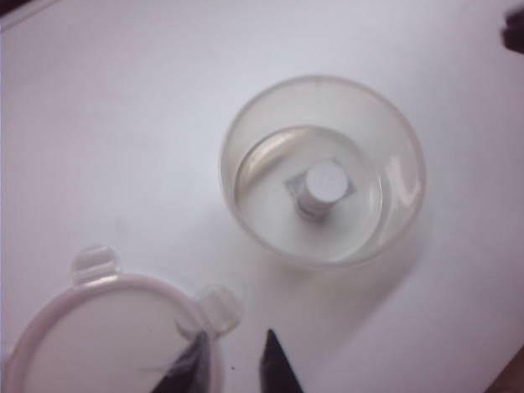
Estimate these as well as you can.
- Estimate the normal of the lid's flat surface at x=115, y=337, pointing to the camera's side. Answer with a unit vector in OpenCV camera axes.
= (0.04, -0.25, -0.97)
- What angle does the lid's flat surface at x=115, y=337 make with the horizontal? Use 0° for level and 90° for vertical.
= 2°
